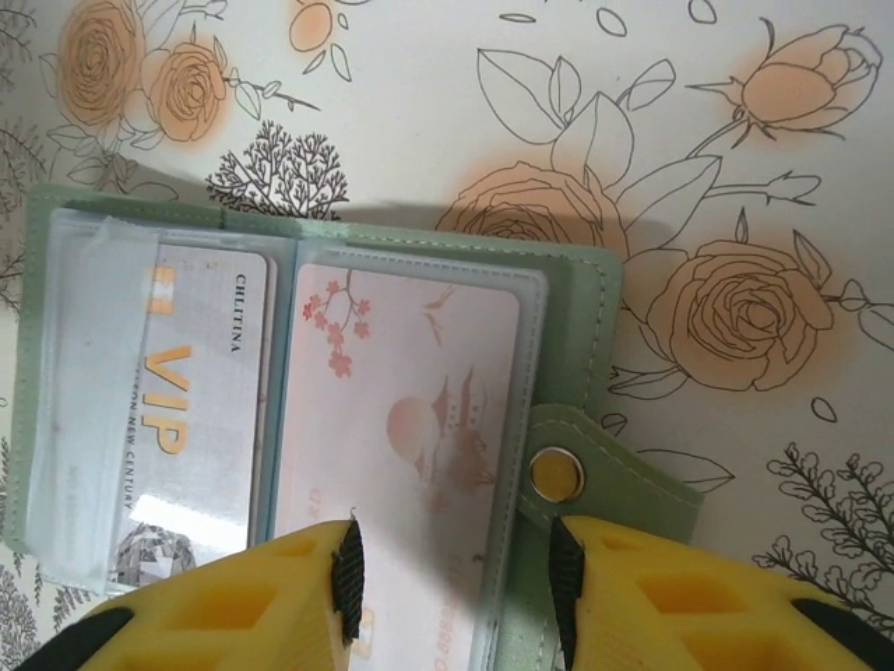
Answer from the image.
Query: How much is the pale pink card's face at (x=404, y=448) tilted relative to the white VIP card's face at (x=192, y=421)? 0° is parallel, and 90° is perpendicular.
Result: 11°
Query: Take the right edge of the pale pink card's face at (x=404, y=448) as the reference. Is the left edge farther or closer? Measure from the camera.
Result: farther
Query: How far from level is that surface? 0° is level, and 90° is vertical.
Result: 2°
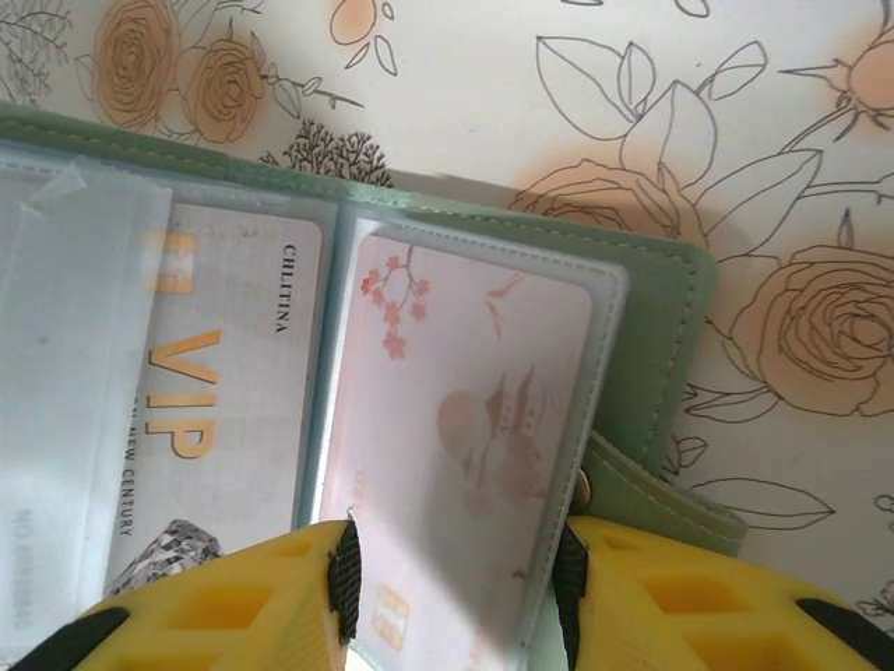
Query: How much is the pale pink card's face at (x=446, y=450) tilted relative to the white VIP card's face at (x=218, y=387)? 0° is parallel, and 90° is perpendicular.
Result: 74°
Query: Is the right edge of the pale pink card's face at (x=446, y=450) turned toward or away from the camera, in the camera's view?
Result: toward
